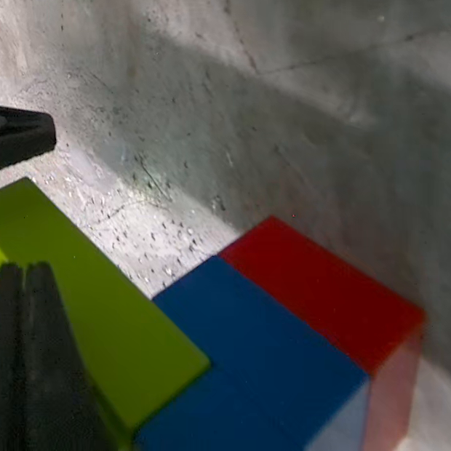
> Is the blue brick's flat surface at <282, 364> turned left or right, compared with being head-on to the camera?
right
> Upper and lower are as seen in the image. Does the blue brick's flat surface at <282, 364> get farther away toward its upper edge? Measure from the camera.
yes
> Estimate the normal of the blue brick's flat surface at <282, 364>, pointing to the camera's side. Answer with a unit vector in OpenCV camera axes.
[0.24, -0.70, -0.67]
